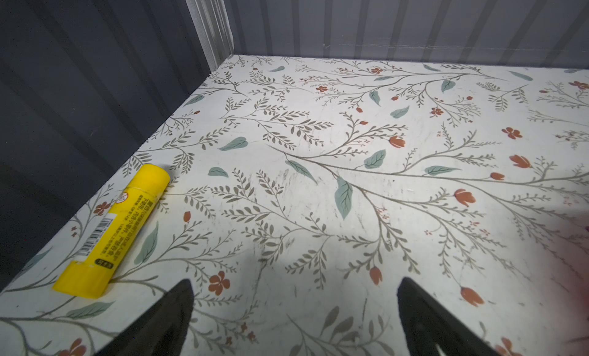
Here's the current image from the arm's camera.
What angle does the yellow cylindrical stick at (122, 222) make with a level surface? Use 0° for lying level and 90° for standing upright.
0 degrees
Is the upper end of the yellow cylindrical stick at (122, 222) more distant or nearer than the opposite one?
more distant
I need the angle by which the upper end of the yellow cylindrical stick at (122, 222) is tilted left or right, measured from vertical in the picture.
35 degrees right
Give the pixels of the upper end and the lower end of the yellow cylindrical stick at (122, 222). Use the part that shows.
(159, 167) and (72, 295)
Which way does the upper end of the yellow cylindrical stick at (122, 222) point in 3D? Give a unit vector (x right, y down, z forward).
x=0.15, y=-0.78, z=0.61
